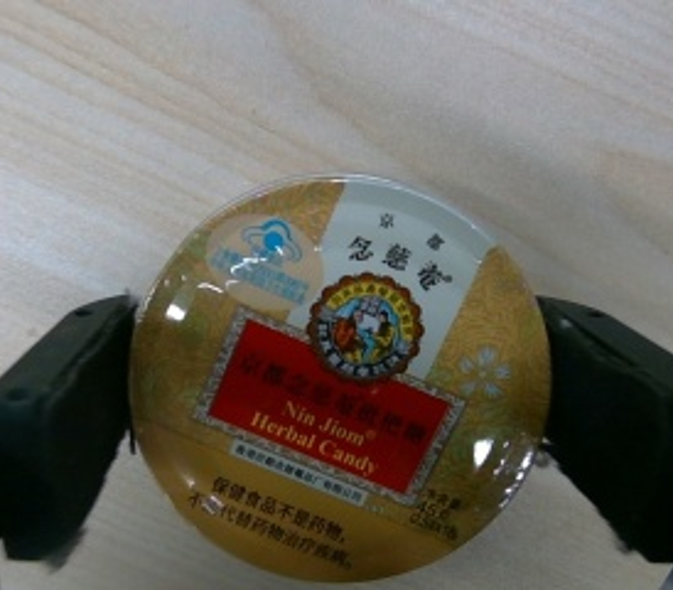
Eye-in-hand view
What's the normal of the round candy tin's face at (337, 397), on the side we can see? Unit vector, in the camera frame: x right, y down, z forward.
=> x=0.08, y=0.15, z=-0.99
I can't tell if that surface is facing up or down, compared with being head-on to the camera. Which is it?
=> down
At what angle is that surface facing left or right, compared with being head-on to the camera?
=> 5 deg right
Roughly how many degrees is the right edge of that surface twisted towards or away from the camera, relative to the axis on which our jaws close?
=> 1 deg towards
